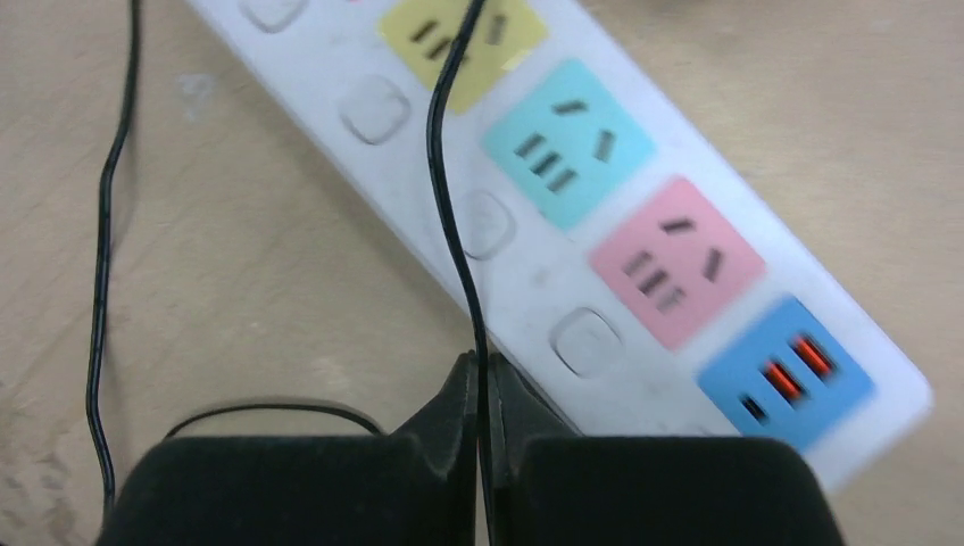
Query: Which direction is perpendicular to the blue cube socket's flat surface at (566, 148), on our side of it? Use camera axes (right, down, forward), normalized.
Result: (-0.09, 0.04, -1.00)
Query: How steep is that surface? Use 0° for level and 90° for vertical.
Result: 2°
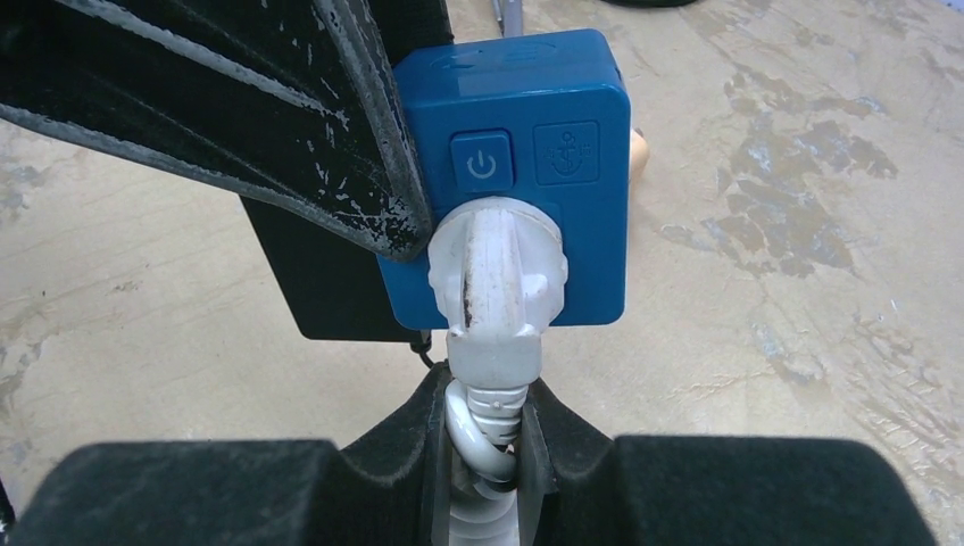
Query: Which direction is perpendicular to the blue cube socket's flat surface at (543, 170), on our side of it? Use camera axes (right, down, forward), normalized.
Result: (-0.05, 0.49, -0.87)
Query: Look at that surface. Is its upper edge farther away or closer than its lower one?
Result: closer
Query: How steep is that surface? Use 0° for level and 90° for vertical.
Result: 55°
